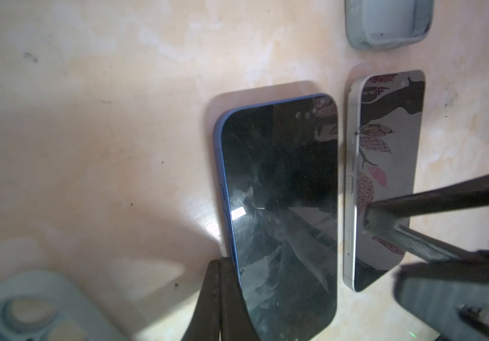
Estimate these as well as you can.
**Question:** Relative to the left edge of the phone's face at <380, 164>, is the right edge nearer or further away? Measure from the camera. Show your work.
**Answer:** Normal (right, down, forward): x=0.50, y=0.20, z=-0.84
Result: Further away

